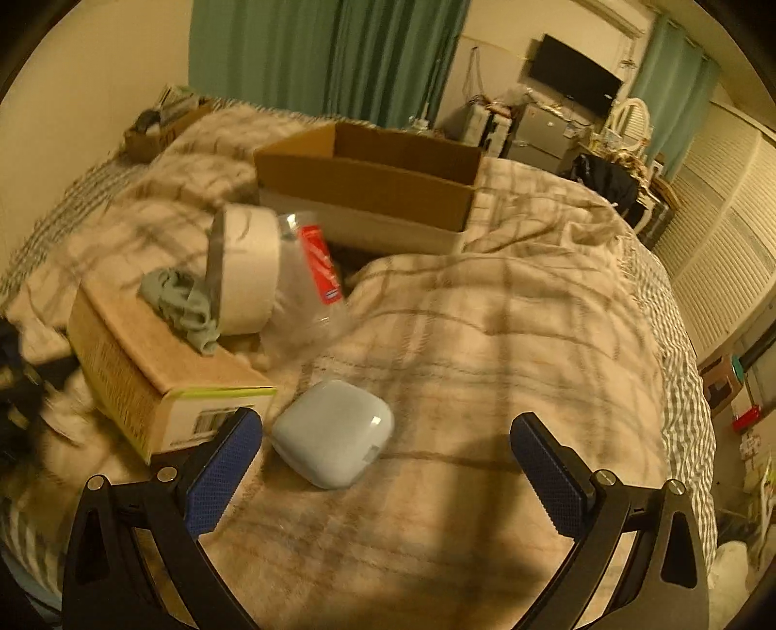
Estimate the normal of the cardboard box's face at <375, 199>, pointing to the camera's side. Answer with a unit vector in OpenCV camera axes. [-0.27, 0.62, -0.74]
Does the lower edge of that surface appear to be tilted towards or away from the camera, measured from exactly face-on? Away from the camera.
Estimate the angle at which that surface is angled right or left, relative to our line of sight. 19 degrees left.
